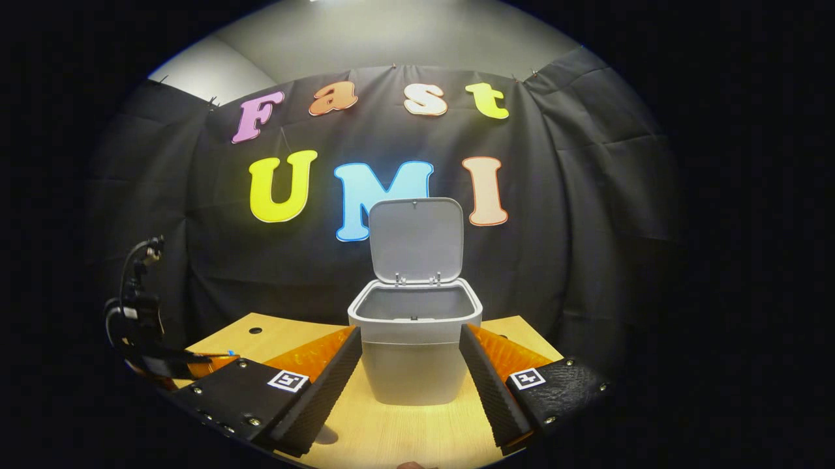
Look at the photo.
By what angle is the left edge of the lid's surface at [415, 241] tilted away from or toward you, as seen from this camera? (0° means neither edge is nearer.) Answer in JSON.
{"direction": "toward", "degrees": 1}
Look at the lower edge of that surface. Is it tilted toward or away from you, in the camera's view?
away
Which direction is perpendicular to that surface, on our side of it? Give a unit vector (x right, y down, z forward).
[0.04, 0.19, -0.98]
